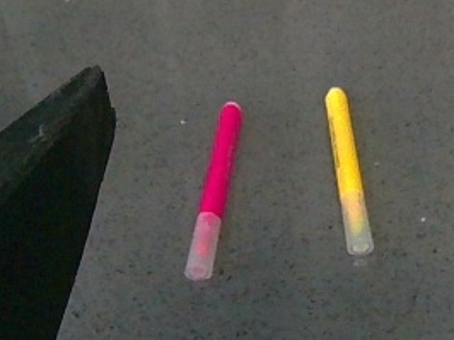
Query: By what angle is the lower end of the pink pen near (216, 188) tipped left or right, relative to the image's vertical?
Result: 12 deg left
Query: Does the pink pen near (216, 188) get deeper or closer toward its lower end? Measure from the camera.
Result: closer
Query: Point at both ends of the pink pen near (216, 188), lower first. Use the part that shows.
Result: (196, 280) and (234, 103)
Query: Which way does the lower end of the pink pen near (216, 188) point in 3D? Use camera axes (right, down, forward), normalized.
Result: x=-0.15, y=0.77, z=-0.61
